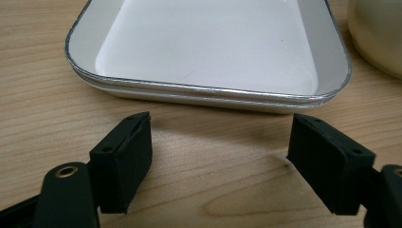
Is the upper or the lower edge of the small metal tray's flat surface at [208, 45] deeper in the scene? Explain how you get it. Normal (right, down, forward): x=0.05, y=-0.49, z=-0.87
Result: The upper edge
